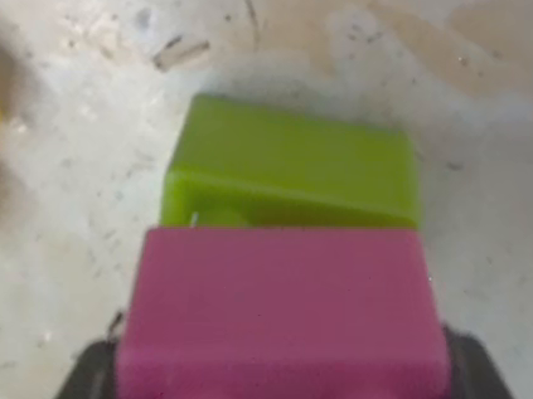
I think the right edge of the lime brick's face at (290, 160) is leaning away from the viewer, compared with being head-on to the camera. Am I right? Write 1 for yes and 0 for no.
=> 1
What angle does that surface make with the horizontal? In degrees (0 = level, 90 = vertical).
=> 87 degrees
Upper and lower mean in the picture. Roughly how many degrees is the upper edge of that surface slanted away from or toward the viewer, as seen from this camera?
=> away by 55 degrees
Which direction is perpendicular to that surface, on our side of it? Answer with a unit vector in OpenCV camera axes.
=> (0.18, -0.78, -0.60)
